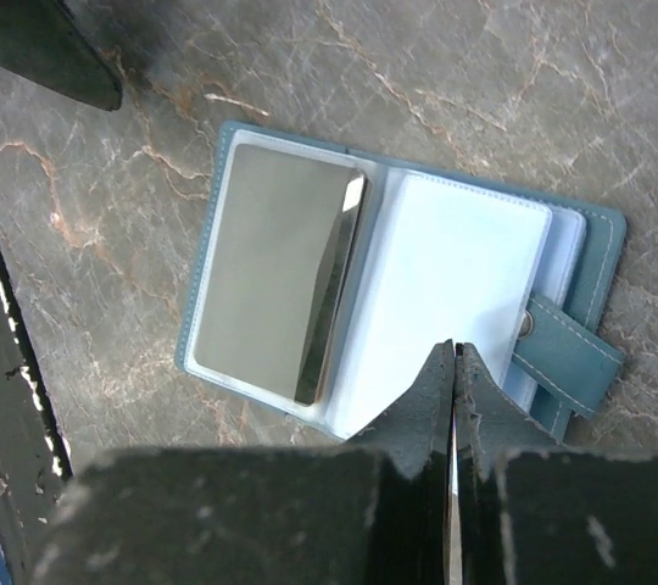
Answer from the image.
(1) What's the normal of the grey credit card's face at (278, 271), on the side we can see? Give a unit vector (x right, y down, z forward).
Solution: (-0.50, 0.04, -0.86)
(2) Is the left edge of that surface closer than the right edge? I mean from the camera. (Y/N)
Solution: N
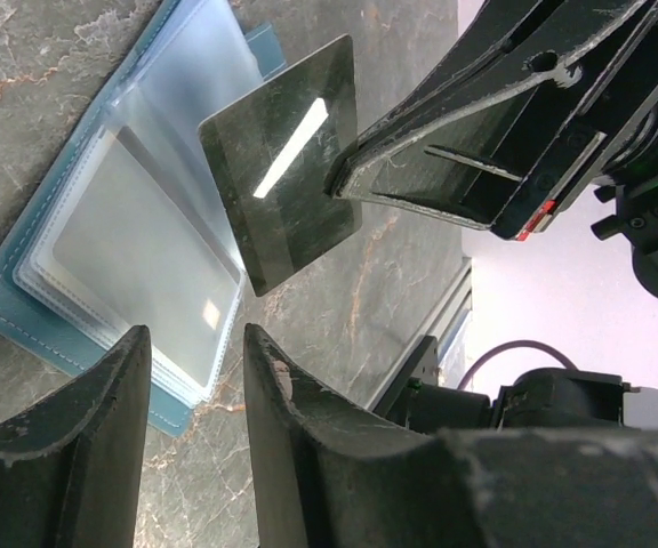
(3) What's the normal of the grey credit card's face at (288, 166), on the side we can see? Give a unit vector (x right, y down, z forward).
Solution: (0.67, 0.57, -0.47)
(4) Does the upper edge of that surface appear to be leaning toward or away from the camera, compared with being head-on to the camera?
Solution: Toward the camera.
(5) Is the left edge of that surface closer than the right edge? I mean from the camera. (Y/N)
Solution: Y
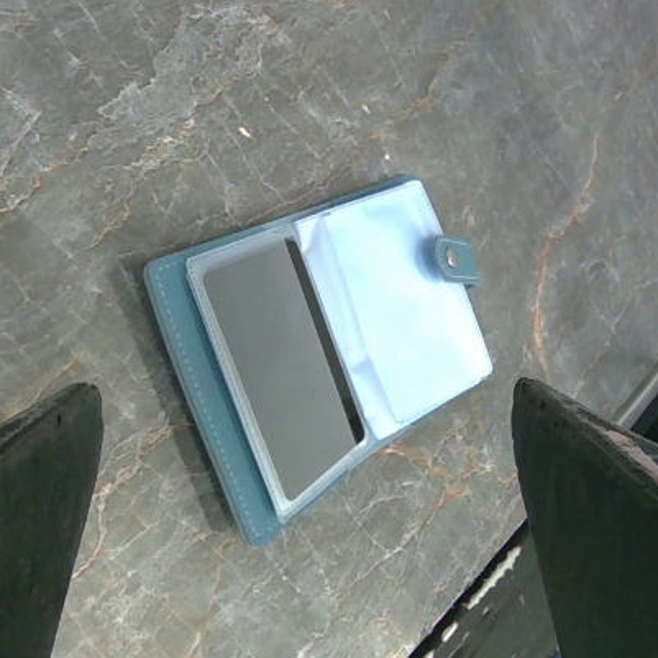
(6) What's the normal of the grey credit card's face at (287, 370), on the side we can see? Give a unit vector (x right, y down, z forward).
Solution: (0.73, -0.18, -0.66)
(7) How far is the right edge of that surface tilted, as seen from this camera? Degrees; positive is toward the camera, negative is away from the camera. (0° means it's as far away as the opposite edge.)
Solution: -44
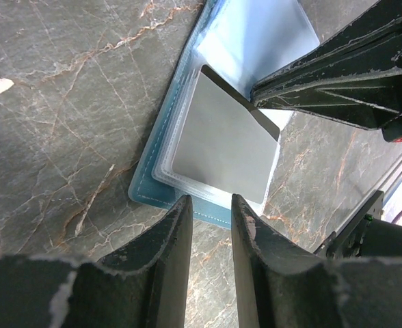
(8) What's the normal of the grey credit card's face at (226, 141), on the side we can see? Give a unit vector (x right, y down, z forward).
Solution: (0.71, 0.09, -0.69)
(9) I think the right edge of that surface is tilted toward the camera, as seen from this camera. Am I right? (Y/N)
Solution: N
